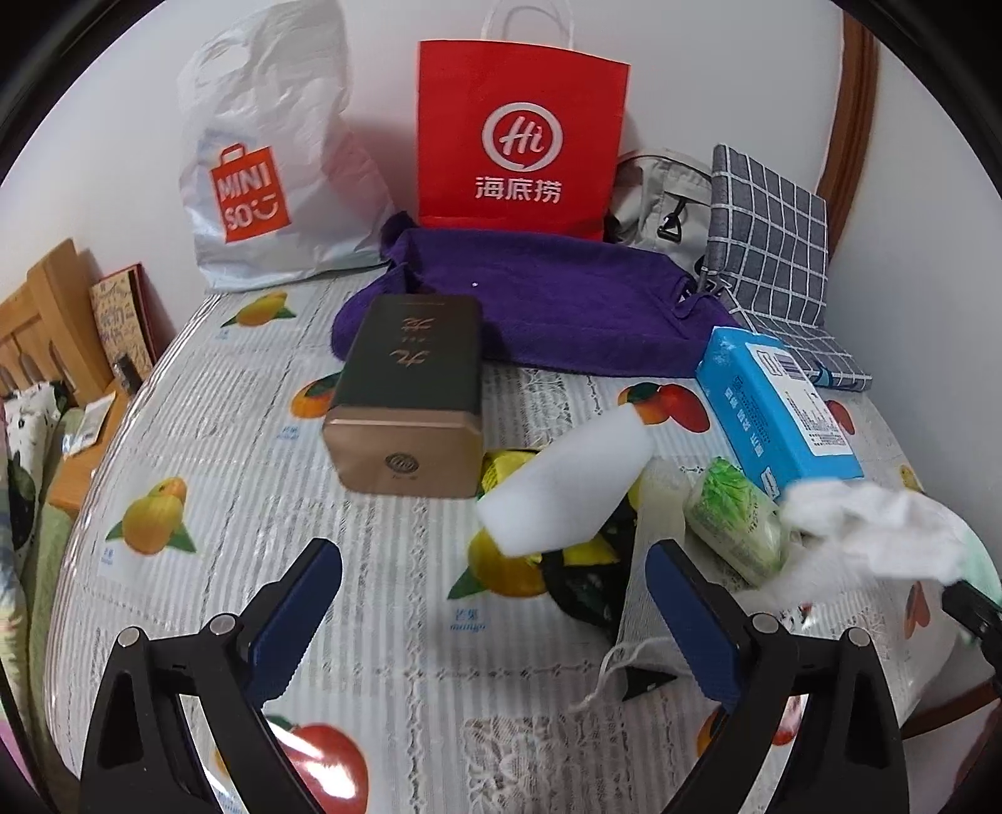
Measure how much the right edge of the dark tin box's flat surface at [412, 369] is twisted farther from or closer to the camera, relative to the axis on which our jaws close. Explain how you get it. Normal (right, down, forward): [0.09, -0.69, -0.72]
Line between the fingertips: [1.00, 0.01, 0.03]
Result: Farther by 3°
